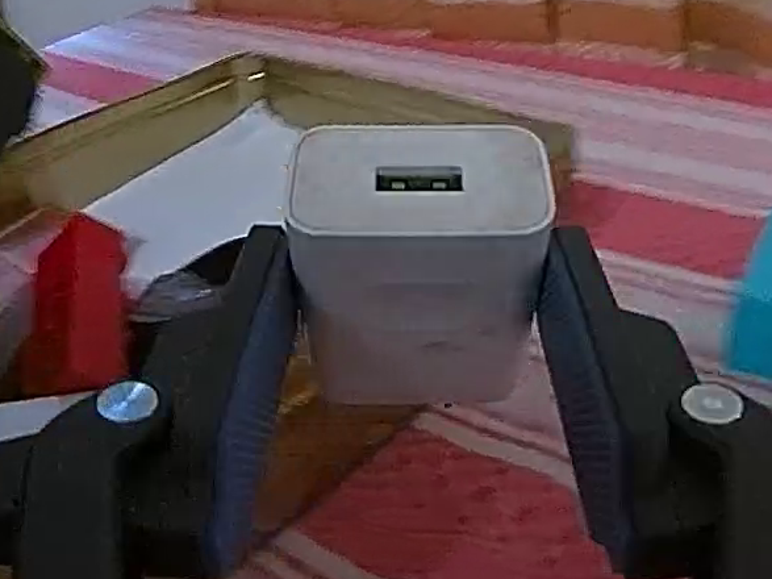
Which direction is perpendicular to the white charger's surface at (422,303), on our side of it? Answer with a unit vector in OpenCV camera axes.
x=-0.06, y=0.68, z=-0.73
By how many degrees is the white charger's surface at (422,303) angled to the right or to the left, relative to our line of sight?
left by 2 degrees
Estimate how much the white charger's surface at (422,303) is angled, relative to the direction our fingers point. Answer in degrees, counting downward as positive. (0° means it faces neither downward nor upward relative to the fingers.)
10
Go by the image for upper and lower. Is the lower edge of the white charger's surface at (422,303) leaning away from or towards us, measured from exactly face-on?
away
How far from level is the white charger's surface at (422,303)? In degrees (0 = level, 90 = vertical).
83 degrees
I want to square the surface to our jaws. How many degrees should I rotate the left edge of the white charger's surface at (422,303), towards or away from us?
turn it towards us by 2 degrees
